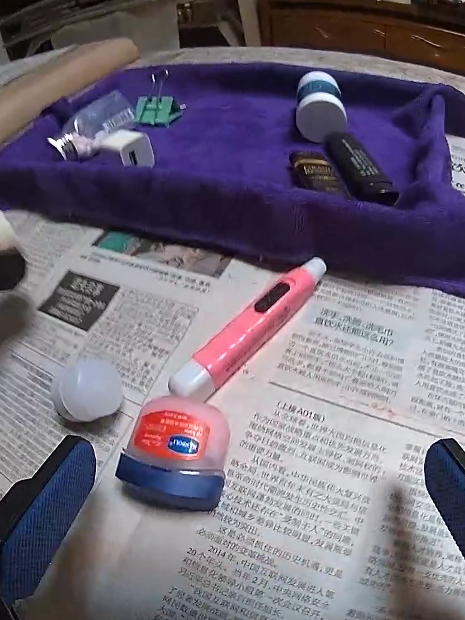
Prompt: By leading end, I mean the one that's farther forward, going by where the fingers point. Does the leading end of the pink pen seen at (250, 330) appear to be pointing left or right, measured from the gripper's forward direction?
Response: Right.

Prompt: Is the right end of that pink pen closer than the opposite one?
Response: No.

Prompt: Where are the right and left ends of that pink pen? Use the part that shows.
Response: (324, 261) and (177, 400)

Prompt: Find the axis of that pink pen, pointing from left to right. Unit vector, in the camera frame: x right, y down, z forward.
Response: x=0.69, y=-0.61, z=0.39

